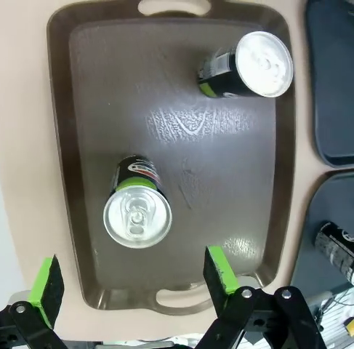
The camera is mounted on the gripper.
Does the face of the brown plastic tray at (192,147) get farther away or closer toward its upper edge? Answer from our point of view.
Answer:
Closer
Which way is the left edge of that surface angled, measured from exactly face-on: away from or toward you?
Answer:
Toward
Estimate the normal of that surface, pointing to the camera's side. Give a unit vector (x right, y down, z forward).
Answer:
[0.20, 0.26, -0.95]
